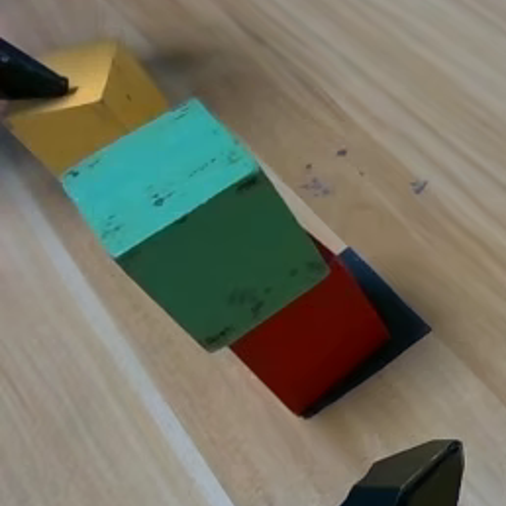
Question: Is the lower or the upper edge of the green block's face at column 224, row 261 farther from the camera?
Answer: The lower edge

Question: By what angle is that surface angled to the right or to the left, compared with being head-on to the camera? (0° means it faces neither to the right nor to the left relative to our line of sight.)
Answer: To the right by 24 deg

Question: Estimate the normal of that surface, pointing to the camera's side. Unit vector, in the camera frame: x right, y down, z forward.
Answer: (0.38, 0.45, -0.81)

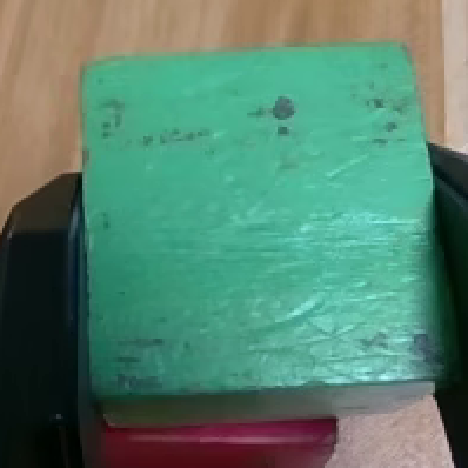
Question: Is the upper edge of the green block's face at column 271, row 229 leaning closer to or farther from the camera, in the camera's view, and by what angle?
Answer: Farther from the camera by 18 deg

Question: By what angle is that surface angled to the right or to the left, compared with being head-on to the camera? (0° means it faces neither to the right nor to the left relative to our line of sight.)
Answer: To the right by 3 deg

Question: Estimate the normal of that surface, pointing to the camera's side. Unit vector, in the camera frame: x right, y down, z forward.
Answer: (0.02, -0.30, -0.95)

